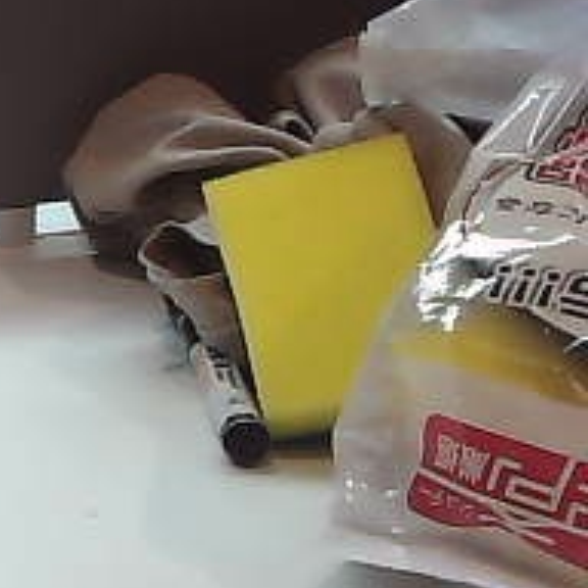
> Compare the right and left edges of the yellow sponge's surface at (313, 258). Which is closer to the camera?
Right
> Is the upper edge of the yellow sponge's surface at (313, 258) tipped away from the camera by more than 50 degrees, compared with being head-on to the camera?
No
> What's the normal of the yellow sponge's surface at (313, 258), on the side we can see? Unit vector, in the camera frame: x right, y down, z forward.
[-0.14, -0.42, -0.90]
